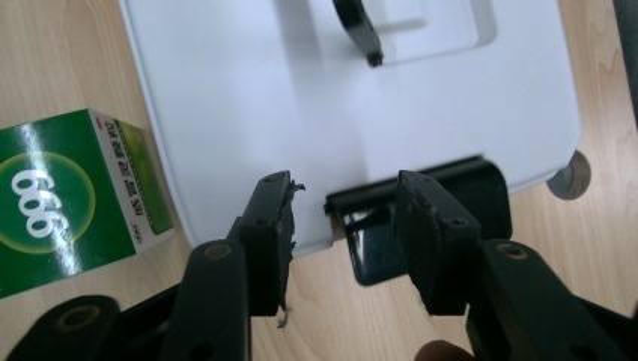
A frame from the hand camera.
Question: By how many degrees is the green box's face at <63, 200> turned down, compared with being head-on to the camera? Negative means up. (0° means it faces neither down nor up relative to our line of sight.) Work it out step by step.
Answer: Normal (right, down, forward): (0.16, 0.00, -0.99)
Result: 3

